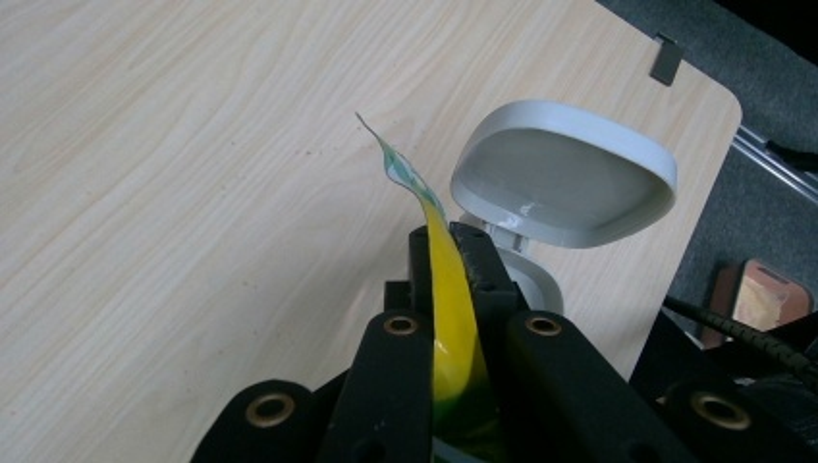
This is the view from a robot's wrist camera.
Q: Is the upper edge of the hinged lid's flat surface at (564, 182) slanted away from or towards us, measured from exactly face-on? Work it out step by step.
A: Normal (right, down, forward): (-0.31, 0.88, -0.36)
Result: Towards us.
